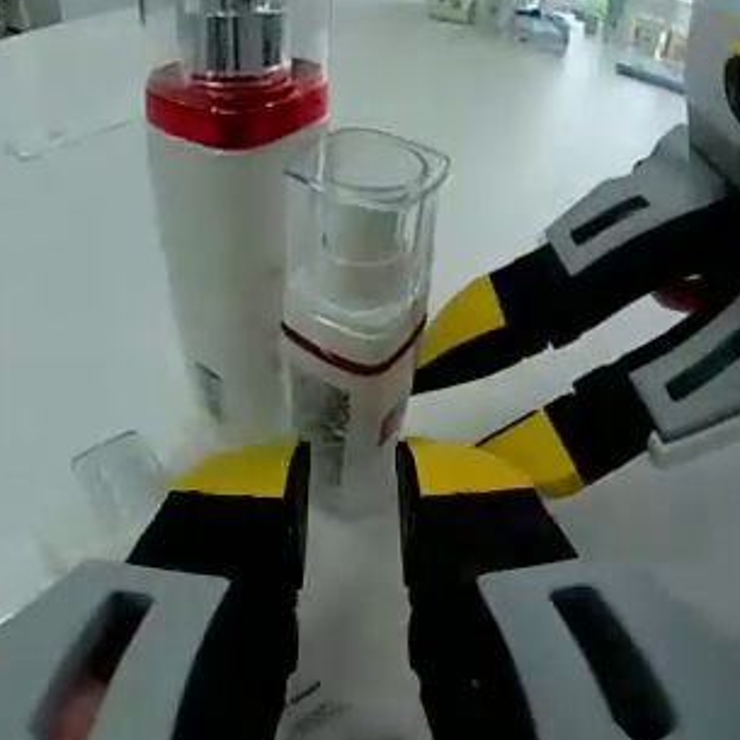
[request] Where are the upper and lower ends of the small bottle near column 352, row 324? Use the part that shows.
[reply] column 355, row 129 and column 347, row 518
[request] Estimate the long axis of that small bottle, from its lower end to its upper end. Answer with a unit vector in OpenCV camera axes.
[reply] [0.03, -0.75, -0.66]
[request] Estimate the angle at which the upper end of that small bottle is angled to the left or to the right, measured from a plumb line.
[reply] left by 4 deg
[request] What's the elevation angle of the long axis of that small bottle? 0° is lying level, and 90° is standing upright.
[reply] 81 deg
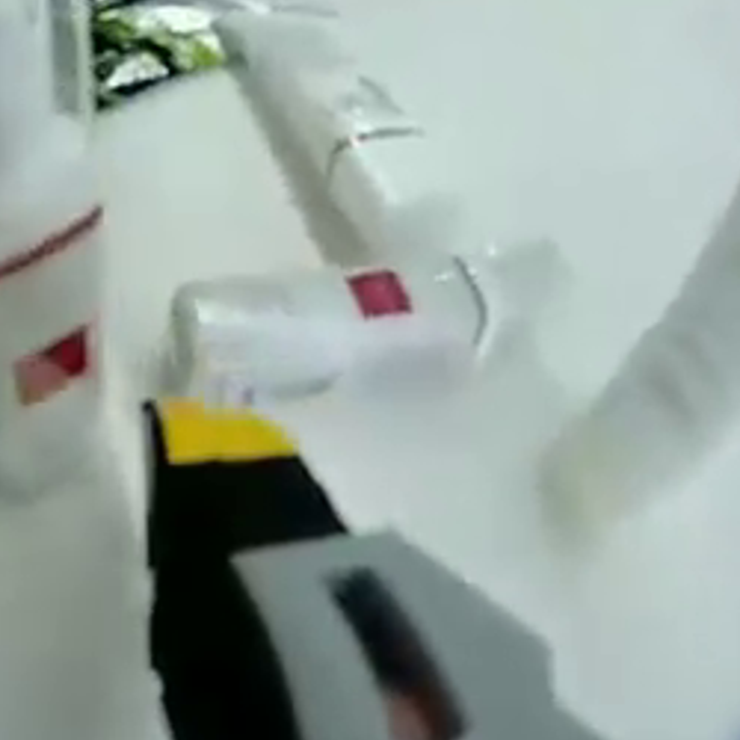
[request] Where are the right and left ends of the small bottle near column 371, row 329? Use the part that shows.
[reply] column 563, row 289 and column 173, row 351
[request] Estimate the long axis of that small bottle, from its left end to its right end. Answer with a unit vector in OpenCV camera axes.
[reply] [0.90, -0.11, 0.42]
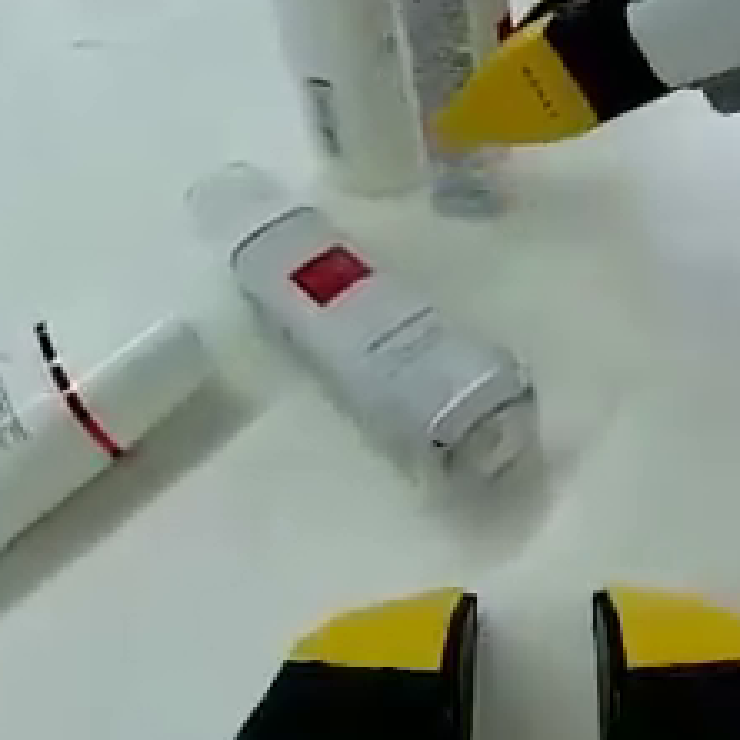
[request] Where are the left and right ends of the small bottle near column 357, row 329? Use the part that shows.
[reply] column 205, row 176 and column 517, row 476
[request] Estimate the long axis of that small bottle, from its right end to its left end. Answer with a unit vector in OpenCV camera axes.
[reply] [-0.56, -0.55, 0.62]
